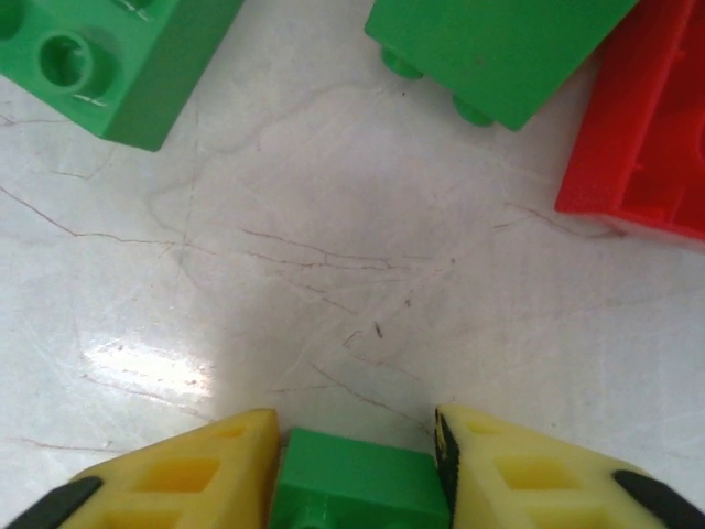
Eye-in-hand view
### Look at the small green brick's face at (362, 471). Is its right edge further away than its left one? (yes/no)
Yes.

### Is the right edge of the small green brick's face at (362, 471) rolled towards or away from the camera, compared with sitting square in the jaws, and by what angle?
Away from the camera by 12°.

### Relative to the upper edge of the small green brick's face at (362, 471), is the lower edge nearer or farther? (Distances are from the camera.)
Nearer.

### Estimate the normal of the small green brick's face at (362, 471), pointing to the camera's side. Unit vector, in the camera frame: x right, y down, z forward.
(0.20, -0.97, -0.11)

